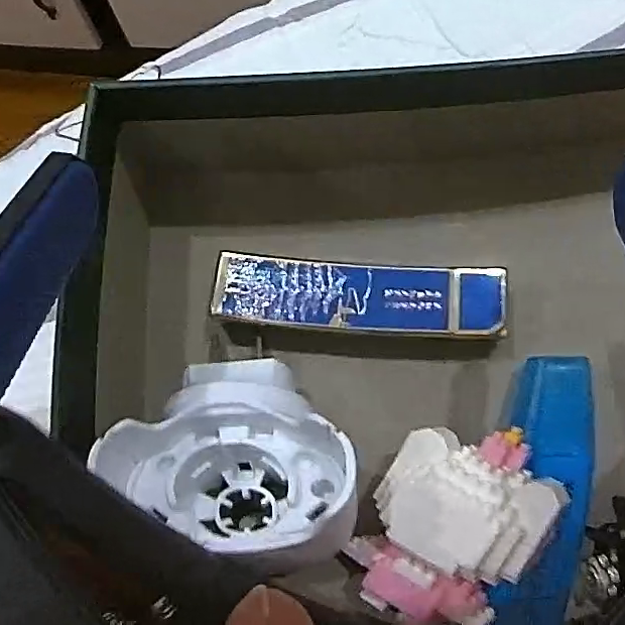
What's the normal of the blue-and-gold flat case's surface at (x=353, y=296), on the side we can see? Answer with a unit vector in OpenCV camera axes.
x=-0.09, y=-0.16, z=-0.98
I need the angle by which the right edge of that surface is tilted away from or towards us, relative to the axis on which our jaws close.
towards us by 3 degrees
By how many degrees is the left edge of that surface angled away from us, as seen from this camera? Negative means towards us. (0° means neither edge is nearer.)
2
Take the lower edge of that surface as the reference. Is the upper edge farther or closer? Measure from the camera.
farther
